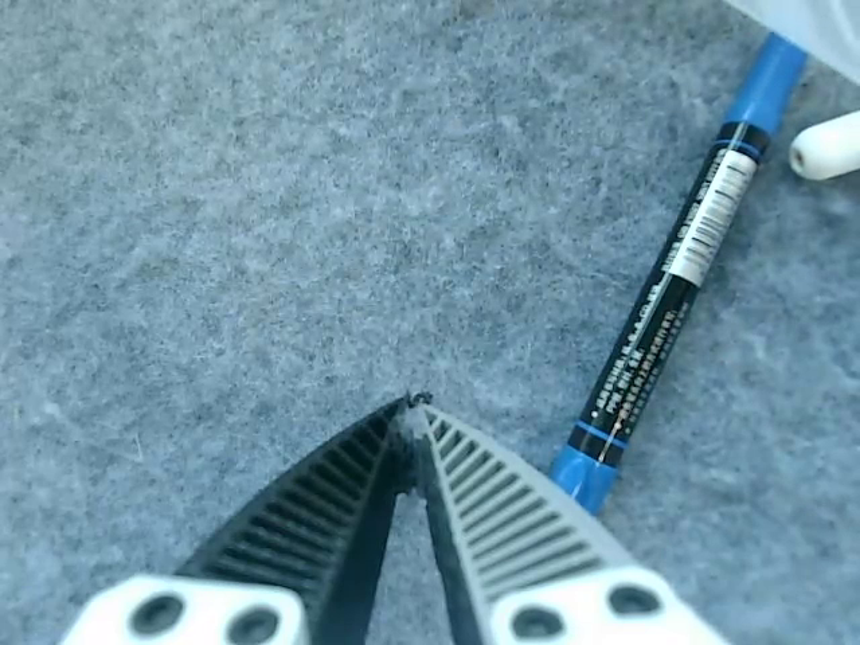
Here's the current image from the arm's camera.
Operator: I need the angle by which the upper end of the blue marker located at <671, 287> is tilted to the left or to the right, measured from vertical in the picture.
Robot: 26° right.
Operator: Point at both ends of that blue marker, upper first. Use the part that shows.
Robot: <789, 39> and <569, 500>
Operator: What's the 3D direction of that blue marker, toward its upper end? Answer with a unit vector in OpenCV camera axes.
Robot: (0.45, -0.89, 0.04)
